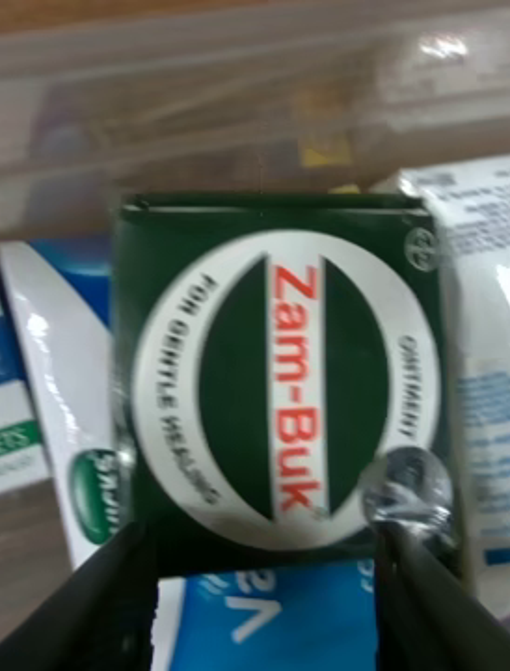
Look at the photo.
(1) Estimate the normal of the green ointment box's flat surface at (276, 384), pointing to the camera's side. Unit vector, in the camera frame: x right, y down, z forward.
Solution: [0.17, -0.02, -0.98]
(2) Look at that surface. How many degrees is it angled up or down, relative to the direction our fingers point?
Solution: 27° up
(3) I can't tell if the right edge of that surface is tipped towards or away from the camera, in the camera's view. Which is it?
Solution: away from the camera
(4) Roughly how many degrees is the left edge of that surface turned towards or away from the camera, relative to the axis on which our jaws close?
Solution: 12° towards the camera
